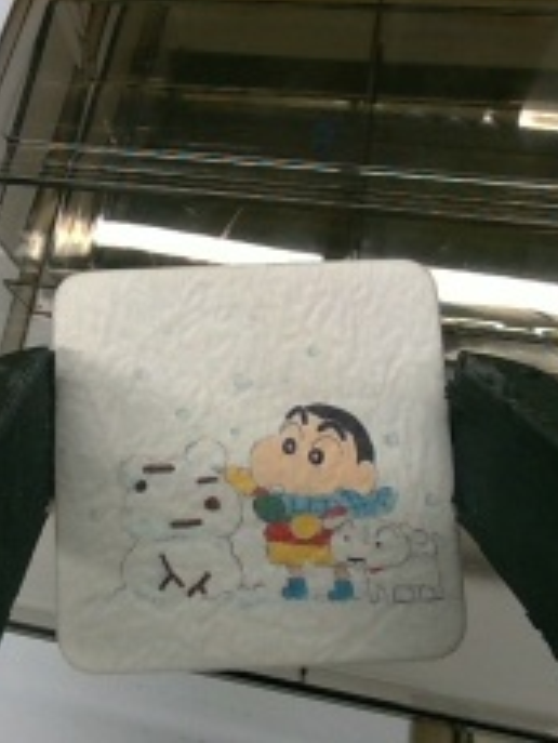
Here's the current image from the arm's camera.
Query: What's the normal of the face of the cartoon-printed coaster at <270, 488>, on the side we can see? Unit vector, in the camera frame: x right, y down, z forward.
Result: [0.05, -0.16, -0.99]
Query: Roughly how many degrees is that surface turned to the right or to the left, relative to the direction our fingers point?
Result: left by 5 deg
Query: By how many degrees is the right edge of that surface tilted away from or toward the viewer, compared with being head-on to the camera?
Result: away by 2 deg
